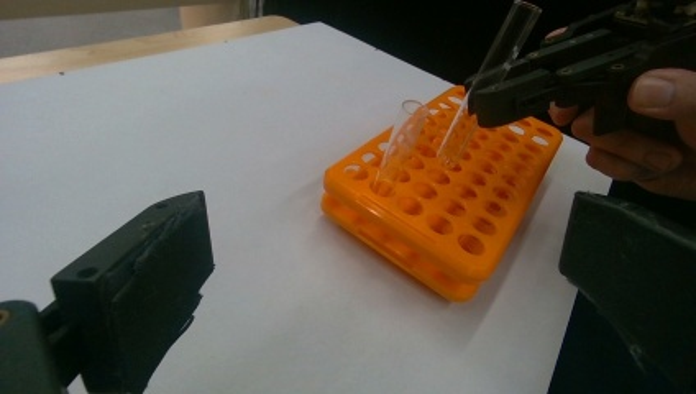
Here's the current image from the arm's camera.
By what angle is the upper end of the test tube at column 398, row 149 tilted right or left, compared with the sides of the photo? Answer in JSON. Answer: {"direction": "right", "degrees": 24}
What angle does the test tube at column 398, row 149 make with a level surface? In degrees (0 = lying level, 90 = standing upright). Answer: 78°.
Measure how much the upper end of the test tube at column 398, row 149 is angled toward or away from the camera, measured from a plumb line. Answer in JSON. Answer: {"direction": "toward", "degrees": 11}
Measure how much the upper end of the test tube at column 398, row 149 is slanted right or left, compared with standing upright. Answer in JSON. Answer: {"direction": "right", "degrees": 4}
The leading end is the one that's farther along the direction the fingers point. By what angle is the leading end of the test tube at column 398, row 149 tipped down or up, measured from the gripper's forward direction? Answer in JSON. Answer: {"direction": "down", "degrees": 53}
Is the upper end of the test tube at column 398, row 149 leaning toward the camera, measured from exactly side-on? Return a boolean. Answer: True
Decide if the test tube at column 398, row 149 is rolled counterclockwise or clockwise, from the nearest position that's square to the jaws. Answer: Clockwise.
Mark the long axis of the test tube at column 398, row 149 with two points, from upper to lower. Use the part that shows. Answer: column 419, row 102 and column 378, row 193
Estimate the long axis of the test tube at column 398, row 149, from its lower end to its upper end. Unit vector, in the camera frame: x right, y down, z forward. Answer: (0.19, -0.56, -0.80)
